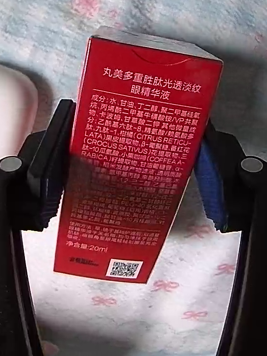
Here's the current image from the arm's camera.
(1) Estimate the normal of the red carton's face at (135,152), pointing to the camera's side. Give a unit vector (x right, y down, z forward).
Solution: (0.06, 0.56, -0.82)
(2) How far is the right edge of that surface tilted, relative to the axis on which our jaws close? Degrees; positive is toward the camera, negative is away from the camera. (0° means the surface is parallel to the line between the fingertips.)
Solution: -3
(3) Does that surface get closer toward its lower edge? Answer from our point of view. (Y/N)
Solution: N
